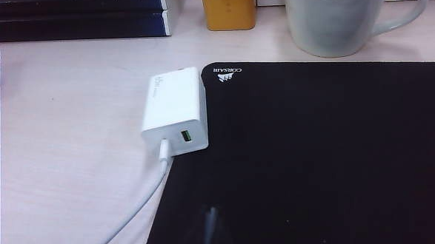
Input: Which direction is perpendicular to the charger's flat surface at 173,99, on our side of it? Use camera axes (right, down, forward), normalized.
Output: (-0.20, -0.72, -0.67)
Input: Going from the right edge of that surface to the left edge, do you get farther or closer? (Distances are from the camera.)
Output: Farther.
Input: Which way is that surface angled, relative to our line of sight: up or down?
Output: Up.
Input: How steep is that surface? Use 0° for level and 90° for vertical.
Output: 1 deg.
